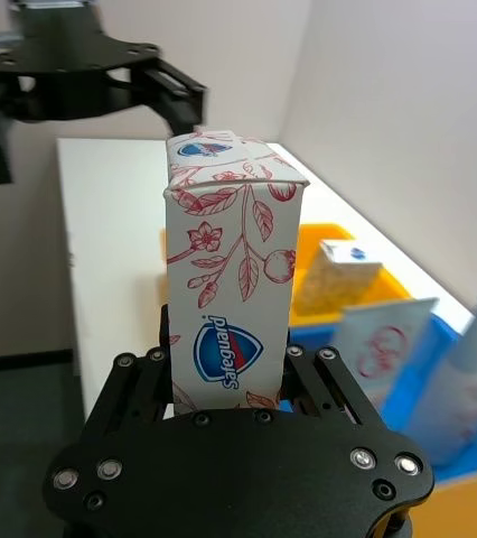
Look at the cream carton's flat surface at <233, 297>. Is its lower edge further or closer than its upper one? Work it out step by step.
Normal (right, down, forward): (0.15, 0.45, -0.88)
Result: Further

